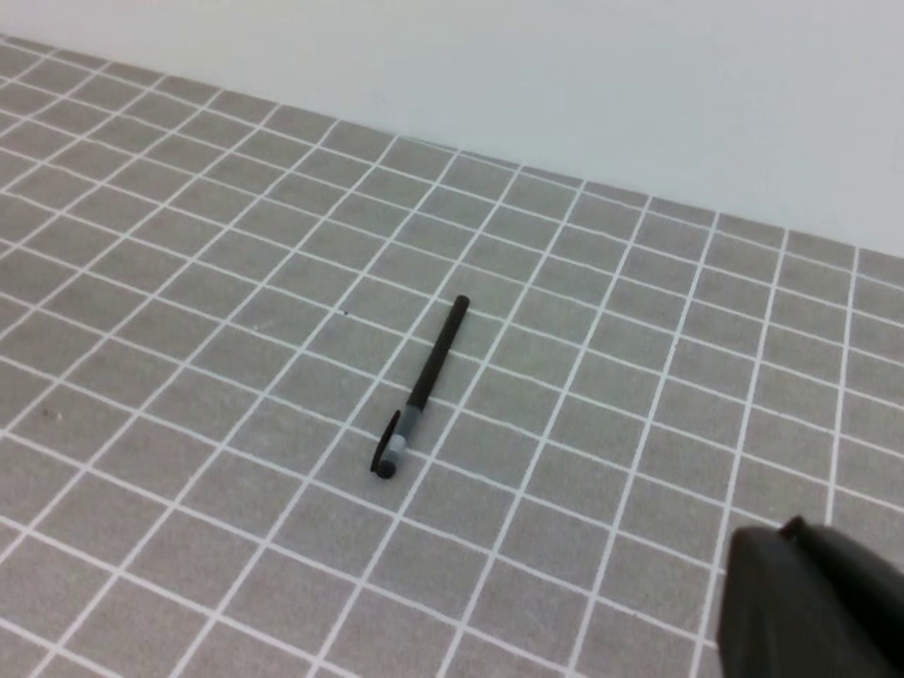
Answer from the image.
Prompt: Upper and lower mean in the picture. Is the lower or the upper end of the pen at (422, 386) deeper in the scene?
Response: Upper.

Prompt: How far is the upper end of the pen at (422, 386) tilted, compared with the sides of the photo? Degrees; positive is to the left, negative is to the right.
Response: -26

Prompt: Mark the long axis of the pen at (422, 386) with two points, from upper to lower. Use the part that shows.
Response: (466, 297) and (378, 476)

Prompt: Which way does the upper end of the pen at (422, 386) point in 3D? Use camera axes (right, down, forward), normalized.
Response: [0.30, -0.61, 0.73]

